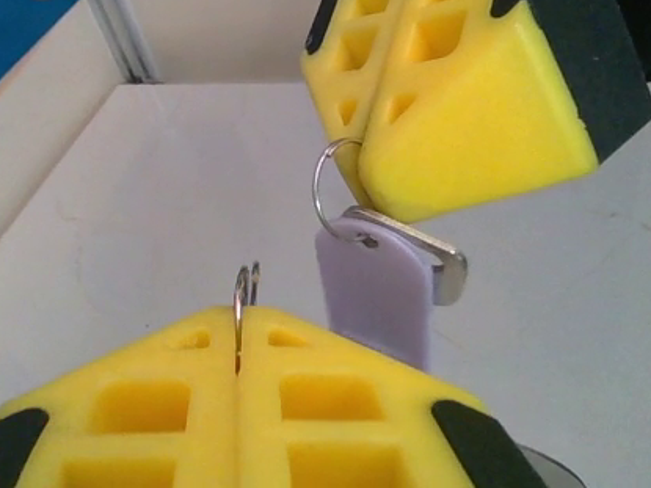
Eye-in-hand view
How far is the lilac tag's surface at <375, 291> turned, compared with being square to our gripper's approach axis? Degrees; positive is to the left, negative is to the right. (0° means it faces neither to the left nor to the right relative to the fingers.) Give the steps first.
Normal (right, down, forward): (-0.50, 0.57, -0.66)
Fingers: (-0.12, -0.61, 0.78)
Result: 36
